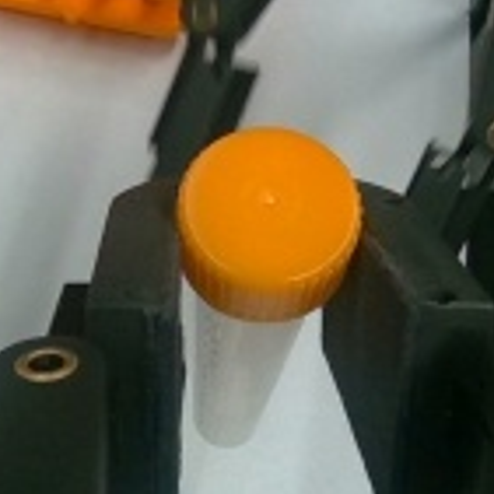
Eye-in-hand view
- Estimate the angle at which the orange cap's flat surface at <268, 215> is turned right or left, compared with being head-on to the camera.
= right by 8°
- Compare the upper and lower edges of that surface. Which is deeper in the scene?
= upper
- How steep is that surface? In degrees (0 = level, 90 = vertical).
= 5°
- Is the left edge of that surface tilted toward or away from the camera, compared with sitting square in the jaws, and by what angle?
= toward by 2°
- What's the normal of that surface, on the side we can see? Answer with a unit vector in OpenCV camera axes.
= (0.10, -0.51, -0.86)
